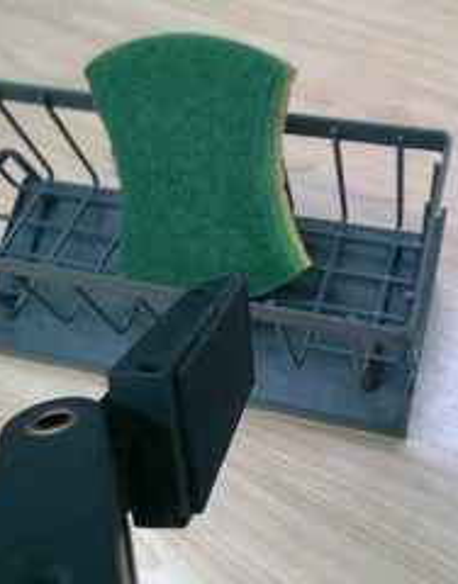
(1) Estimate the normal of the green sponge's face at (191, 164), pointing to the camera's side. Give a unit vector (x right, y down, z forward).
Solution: (-0.41, 0.25, -0.88)
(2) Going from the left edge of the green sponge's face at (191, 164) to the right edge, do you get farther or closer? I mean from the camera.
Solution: Closer.
